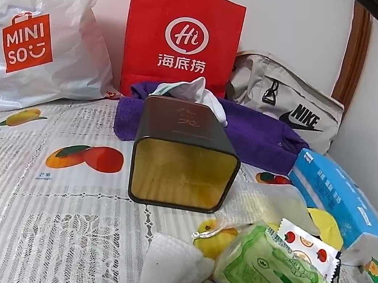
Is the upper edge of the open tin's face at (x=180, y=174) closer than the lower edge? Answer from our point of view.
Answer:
Yes.
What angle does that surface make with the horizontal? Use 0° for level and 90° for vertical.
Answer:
90°.
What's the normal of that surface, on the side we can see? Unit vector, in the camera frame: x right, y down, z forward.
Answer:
(0.09, 0.44, -0.89)
